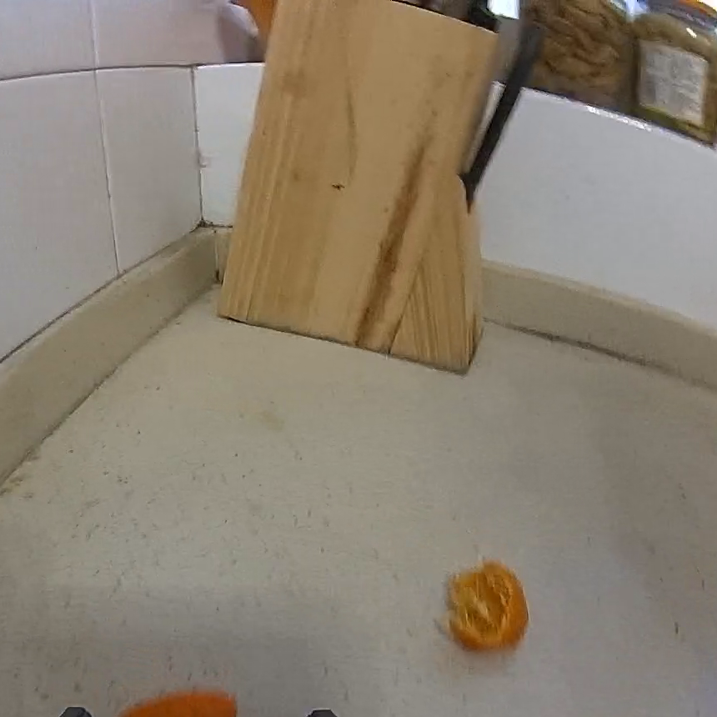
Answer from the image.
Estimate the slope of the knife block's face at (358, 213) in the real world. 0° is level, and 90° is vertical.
90°
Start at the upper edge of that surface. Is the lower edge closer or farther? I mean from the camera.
Farther
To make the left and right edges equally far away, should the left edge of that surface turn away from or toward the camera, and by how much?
Turn it 17° toward the camera
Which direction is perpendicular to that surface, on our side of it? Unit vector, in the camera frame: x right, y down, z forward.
[-0.30, 0.38, -0.88]
